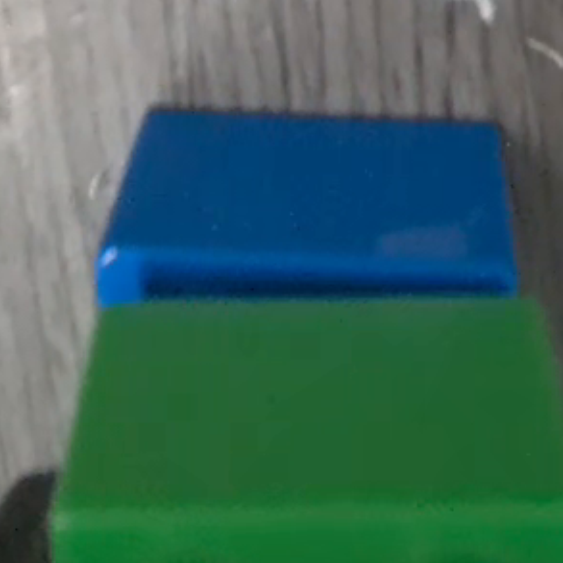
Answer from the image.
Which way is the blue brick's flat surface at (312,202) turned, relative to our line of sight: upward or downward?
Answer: up
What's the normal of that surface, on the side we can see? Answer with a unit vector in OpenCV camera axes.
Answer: (0.01, -0.79, -0.61)
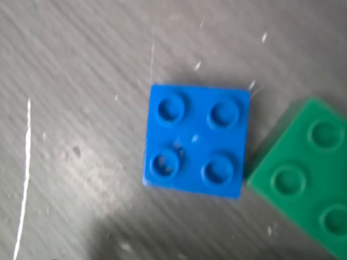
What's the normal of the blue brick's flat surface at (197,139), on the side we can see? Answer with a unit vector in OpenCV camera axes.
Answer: (-0.12, 0.01, -0.99)
